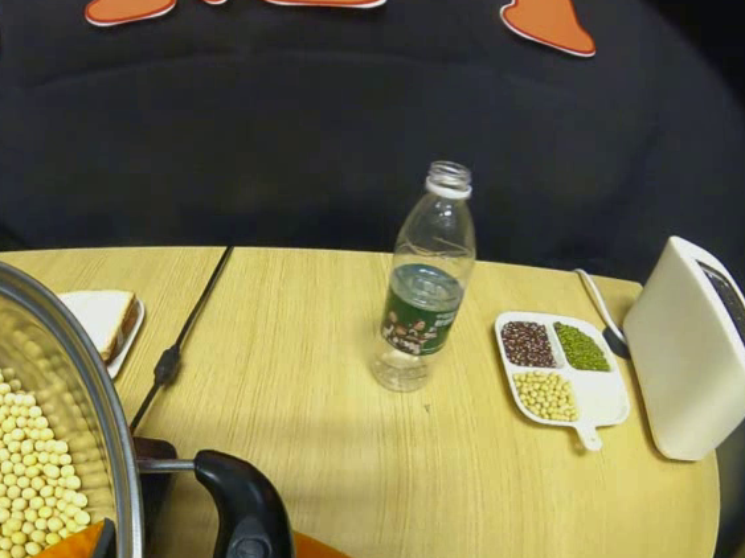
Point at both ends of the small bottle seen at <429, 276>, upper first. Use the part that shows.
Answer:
<451, 162> and <392, 389>
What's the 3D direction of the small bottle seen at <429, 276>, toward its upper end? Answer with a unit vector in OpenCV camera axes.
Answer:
[0.16, -0.86, -0.48]
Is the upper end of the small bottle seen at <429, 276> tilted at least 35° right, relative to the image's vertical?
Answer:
nope
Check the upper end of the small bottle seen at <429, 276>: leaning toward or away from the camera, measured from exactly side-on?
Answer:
toward
